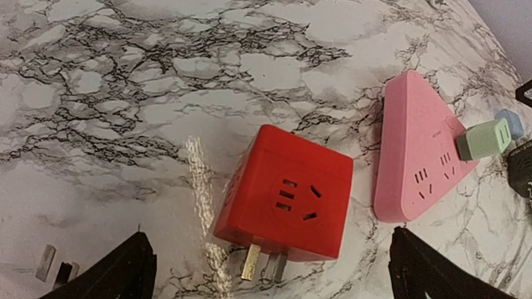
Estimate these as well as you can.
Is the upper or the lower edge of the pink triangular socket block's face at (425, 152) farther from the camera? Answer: upper
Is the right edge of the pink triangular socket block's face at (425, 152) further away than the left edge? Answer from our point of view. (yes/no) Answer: yes
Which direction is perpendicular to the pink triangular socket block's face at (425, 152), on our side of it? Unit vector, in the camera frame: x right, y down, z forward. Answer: [0.34, -0.21, -0.91]
